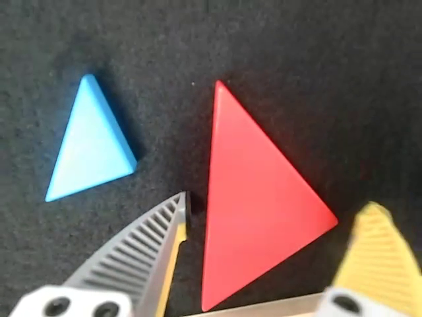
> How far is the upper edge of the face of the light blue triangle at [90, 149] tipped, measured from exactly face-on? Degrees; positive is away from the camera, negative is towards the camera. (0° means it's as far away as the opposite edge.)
-21
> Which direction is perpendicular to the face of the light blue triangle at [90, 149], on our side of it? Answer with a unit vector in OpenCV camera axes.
(0.00, 0.36, -0.93)
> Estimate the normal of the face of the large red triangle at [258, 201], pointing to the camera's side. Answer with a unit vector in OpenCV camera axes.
(-0.03, 0.17, -0.98)
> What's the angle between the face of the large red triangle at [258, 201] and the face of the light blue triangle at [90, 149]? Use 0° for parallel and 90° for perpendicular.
12 deg
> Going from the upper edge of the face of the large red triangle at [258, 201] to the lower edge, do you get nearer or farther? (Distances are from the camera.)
farther
